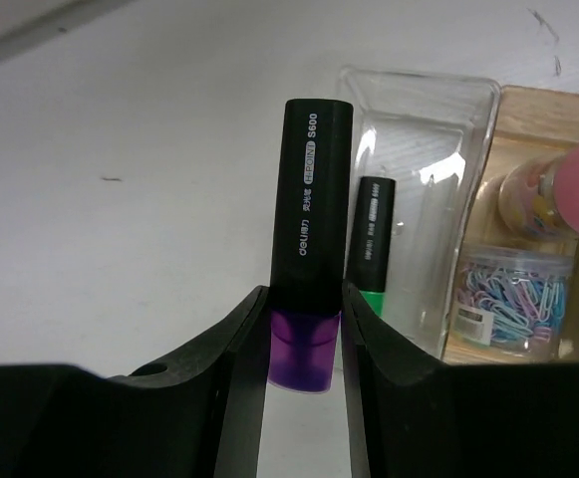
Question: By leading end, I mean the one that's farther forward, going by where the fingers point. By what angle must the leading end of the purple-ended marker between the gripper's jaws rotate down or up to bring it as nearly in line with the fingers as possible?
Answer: turn it down by 42°

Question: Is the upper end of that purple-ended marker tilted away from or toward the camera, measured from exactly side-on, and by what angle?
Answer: toward the camera by 3°

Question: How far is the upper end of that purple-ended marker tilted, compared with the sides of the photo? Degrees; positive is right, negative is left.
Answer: 5

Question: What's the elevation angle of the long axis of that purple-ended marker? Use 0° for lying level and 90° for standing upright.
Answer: 1°

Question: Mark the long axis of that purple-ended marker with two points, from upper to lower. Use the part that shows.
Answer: (321, 99) and (297, 392)

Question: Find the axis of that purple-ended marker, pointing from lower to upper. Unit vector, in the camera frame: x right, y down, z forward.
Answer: [0.08, -1.00, -0.04]

